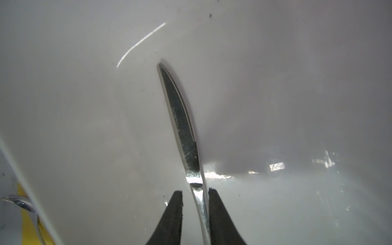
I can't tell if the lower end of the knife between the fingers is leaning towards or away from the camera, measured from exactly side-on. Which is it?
Away from the camera.
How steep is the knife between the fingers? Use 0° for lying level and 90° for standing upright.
3°.
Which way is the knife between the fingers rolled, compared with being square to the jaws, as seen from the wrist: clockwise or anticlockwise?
Anticlockwise.
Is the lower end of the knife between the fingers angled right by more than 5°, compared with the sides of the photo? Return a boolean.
True
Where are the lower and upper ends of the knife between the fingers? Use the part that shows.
[211, 243] and [164, 61]
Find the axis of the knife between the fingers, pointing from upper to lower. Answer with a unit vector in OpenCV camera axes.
x=0.25, y=0.95, z=0.17
